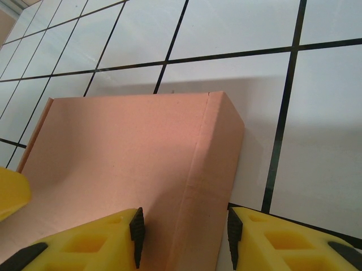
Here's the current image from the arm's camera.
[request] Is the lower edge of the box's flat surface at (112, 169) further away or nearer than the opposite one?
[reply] Nearer
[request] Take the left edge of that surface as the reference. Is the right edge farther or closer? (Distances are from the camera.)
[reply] Closer
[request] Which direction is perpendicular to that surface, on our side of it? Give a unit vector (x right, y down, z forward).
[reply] (-0.50, -0.35, -0.79)
